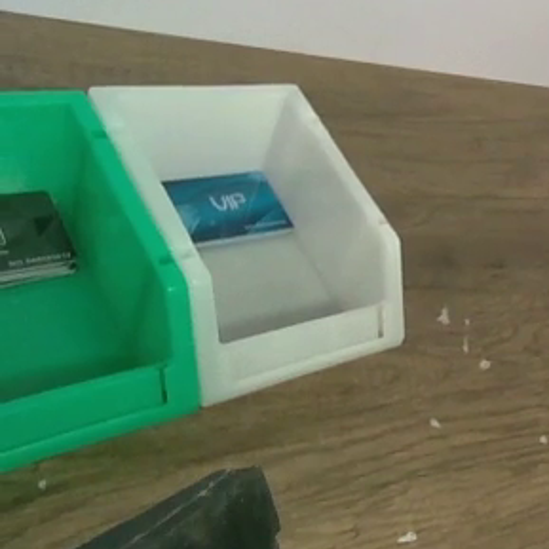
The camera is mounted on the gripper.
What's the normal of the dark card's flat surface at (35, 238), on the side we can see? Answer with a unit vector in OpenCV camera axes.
[0.25, -0.55, -0.80]
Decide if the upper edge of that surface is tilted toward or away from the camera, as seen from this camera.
Away
